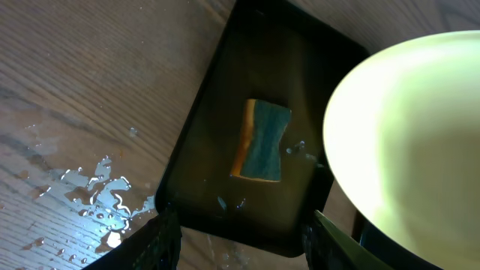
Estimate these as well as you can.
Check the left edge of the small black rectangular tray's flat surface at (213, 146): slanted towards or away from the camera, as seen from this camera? towards the camera
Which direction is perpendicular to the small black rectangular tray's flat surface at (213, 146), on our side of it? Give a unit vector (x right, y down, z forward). x=0.25, y=0.02, z=-0.97
